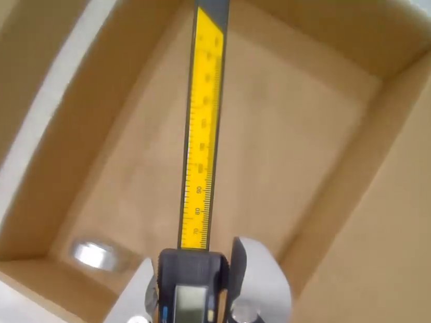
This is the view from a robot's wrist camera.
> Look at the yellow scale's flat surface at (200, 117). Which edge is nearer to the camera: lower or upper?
Lower
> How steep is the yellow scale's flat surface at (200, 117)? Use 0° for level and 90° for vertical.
8°
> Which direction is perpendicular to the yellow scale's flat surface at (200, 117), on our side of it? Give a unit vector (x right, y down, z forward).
(0.14, -0.21, -0.97)
